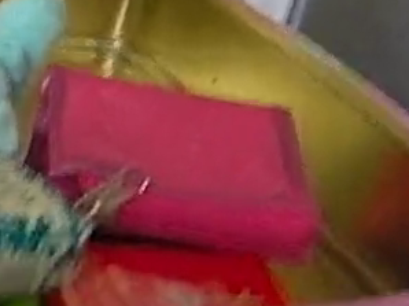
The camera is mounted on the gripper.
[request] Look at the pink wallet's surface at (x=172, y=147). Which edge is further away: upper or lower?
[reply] Upper.
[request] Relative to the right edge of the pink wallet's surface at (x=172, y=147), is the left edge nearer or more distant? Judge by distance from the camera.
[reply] Nearer.
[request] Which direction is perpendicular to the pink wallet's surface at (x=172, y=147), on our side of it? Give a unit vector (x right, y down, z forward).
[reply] [0.31, -0.76, -0.57]
